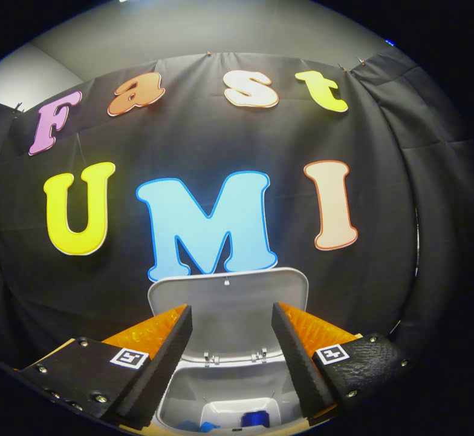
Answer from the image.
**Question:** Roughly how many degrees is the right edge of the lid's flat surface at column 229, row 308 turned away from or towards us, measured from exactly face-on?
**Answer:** Away from us by 4°

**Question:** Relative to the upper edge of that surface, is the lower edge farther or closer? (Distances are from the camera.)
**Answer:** Farther

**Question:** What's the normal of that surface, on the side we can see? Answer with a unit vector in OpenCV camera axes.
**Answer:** [0.09, 0.11, -0.99]

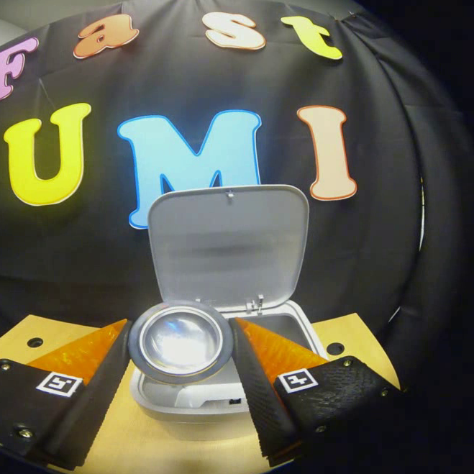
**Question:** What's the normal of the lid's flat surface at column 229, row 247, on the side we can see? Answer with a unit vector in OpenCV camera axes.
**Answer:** [0.16, 0.38, -0.91]

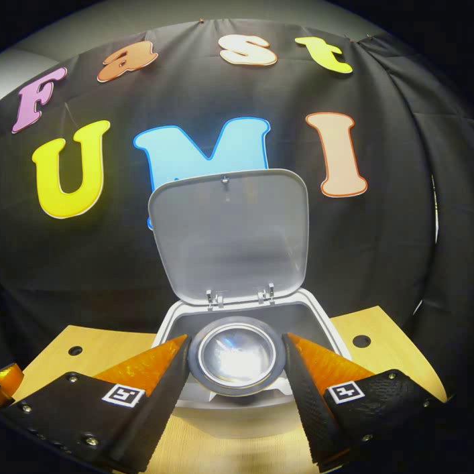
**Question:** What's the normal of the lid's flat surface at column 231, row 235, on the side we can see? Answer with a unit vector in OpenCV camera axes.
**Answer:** [0.07, 0.34, -0.94]

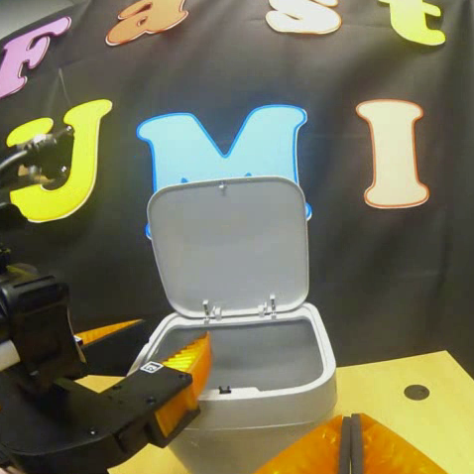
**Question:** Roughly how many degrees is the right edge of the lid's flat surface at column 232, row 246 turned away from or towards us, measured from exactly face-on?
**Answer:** Towards us by 5°

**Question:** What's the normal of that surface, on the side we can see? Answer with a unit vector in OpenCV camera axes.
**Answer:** [-0.08, 0.24, -0.97]

